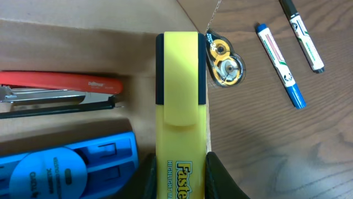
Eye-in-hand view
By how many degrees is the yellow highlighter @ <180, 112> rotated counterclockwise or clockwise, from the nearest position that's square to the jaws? counterclockwise by 1°
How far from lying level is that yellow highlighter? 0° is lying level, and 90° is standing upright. 9°
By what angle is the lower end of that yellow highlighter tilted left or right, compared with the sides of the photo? 0°
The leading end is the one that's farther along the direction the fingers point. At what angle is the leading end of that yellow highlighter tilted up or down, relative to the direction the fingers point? up by 67°
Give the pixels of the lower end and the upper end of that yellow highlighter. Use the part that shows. <180, 198> and <180, 32>
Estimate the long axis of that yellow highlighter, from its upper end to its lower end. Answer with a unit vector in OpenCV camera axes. [0.00, 1.00, 0.05]
